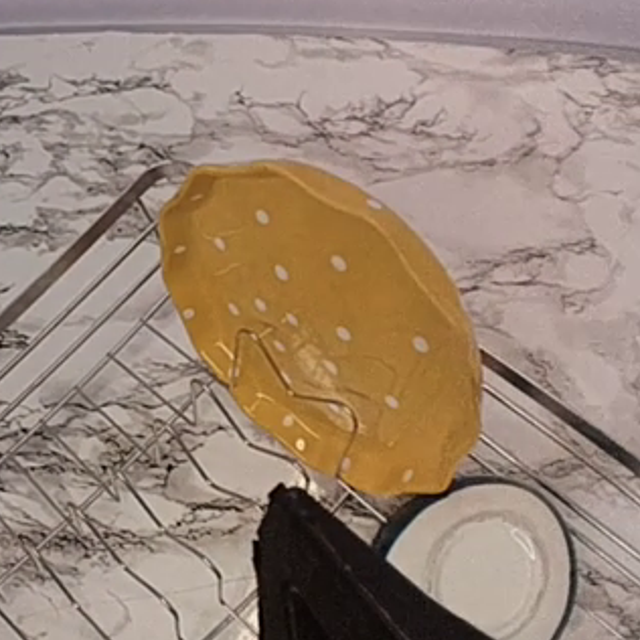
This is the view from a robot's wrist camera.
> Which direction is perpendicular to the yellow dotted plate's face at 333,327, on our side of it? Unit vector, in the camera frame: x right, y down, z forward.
[-0.60, 0.57, -0.56]
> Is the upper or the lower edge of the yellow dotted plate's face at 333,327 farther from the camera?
lower
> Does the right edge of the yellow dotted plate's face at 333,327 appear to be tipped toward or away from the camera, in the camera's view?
toward
